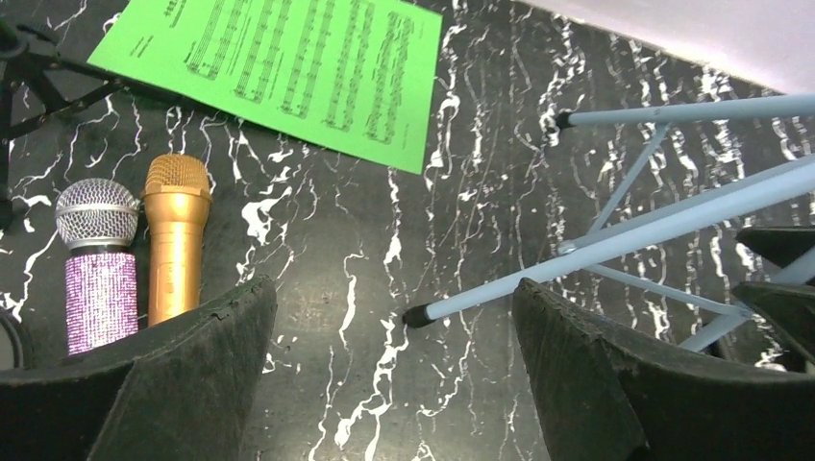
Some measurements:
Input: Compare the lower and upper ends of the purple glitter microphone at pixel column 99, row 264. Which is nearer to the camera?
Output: The lower end
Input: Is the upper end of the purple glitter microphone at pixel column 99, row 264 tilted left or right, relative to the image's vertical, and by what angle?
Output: Left by 3 degrees
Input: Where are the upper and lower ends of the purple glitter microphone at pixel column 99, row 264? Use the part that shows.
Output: column 95, row 179 and column 103, row 349
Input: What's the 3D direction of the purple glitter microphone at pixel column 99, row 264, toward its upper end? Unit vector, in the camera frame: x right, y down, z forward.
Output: x=-0.15, y=-0.98, z=0.14
